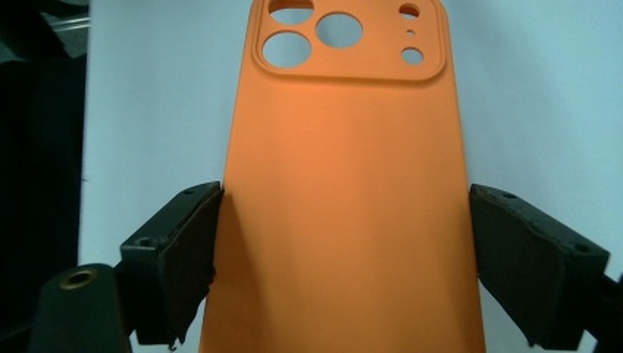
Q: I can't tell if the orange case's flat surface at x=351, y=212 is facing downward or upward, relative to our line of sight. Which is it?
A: Upward
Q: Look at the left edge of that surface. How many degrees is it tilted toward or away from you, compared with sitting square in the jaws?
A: Away from me by 1 degree
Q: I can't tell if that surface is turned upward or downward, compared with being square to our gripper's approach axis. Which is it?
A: Upward
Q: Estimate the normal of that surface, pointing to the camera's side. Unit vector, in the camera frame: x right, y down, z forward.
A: x=0.00, y=-0.28, z=-0.96
